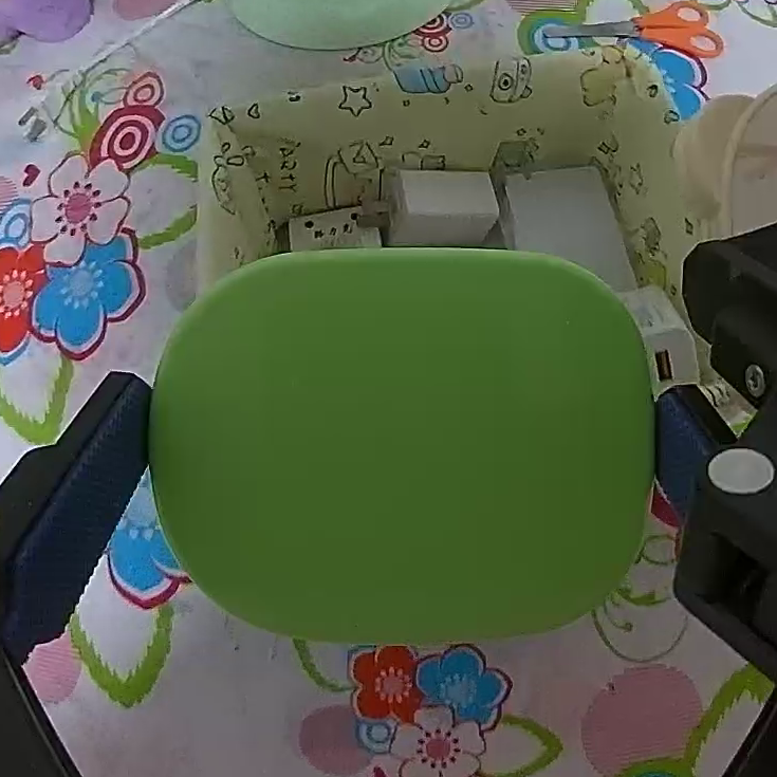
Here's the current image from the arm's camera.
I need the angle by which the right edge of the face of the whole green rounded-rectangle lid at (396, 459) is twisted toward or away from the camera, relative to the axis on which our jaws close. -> 1° toward
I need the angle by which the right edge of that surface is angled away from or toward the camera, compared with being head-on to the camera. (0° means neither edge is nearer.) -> 0°
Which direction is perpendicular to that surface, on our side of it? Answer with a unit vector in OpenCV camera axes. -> [-0.02, 0.06, -1.00]
